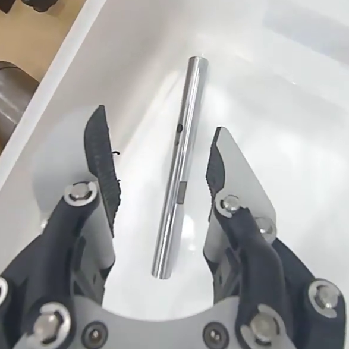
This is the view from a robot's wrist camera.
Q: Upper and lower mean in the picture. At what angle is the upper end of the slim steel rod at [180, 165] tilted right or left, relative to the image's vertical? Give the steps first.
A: Ends: upper [198, 56]; lower [162, 280]
Result: 9 deg right
